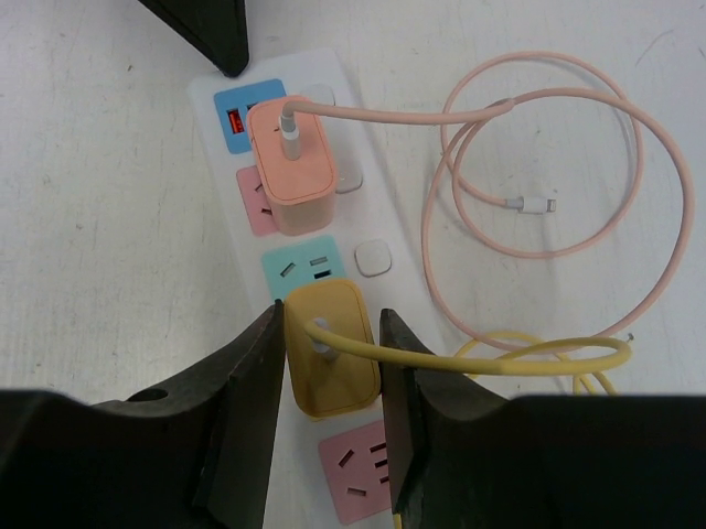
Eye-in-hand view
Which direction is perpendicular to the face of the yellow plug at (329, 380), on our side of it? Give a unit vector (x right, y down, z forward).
x=-0.13, y=-0.25, z=-0.96
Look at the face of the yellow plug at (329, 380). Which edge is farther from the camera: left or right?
Left
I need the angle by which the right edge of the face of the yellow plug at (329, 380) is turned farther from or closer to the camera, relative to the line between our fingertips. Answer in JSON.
{"direction": "closer", "degrees": 8}
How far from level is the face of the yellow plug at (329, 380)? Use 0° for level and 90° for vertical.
13 degrees
